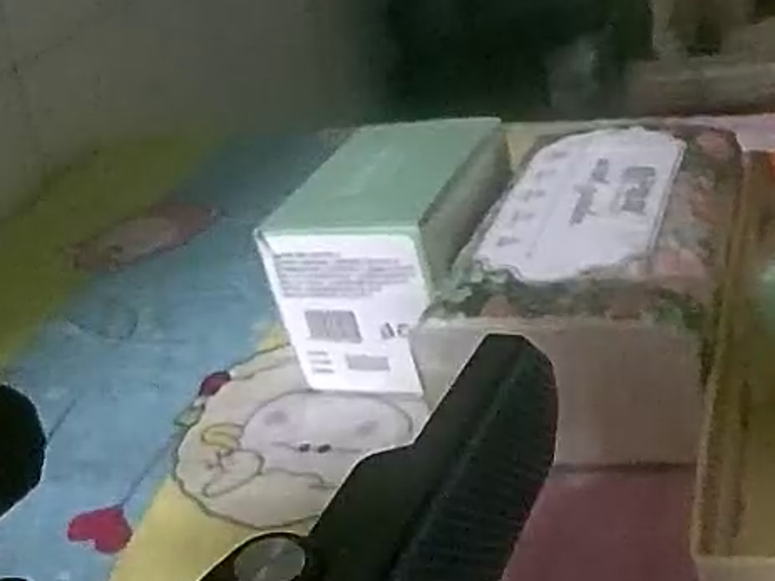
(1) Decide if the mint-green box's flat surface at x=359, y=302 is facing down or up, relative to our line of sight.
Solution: down
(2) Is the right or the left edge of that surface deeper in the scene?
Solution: the left edge
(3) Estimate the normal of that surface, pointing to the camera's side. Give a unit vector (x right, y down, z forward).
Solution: x=-0.39, y=0.51, z=-0.77
